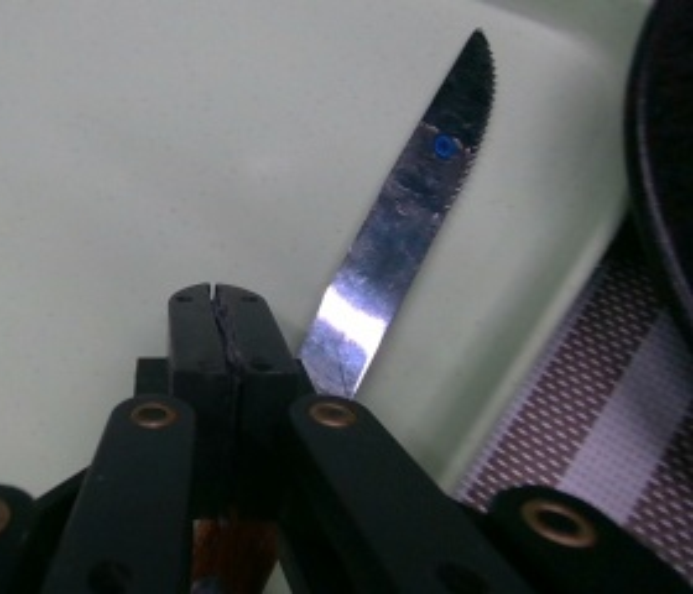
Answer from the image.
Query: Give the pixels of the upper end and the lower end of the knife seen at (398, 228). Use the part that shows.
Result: (498, 36) and (314, 389)
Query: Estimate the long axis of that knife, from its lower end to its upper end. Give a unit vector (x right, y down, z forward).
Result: (0.41, -0.81, 0.41)
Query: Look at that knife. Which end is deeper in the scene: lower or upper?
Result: the upper end
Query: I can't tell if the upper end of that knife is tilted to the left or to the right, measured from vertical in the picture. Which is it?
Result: to the right
